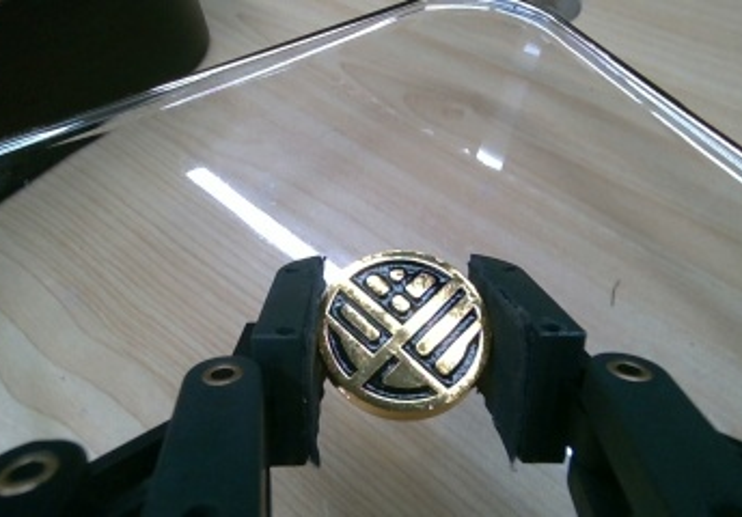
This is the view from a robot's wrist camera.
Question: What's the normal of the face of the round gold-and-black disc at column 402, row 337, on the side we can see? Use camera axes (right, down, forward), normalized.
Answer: [-0.06, -0.48, -0.87]

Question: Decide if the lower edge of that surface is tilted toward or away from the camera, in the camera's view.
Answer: toward the camera

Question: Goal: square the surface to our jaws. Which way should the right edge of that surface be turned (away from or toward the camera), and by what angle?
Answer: turn it 5 degrees away from the camera

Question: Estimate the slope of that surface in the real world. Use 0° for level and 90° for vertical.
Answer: 3 degrees

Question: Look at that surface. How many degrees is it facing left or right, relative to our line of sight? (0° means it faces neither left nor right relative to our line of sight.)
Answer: 0 degrees

